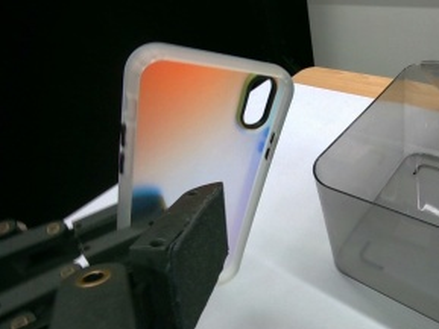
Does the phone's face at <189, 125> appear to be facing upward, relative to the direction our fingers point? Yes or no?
No.
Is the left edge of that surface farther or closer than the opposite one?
Closer.
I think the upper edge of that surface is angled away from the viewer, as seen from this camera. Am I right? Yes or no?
No.
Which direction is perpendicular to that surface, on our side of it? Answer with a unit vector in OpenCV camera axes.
(0.44, 0.46, -0.77)
